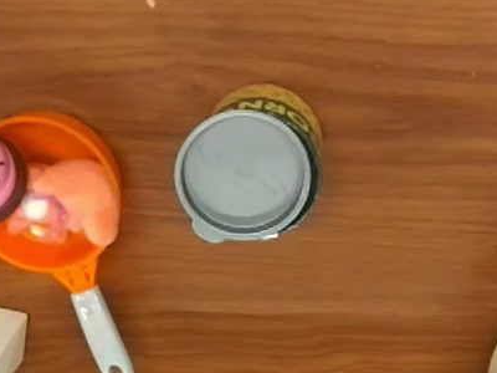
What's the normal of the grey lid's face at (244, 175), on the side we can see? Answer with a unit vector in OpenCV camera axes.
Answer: [-0.07, 0.35, -0.93]
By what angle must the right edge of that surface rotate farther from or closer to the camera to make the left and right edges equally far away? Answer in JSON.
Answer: {"turn": "farther", "degrees": 4}
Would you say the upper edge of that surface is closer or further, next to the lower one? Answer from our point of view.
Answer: closer
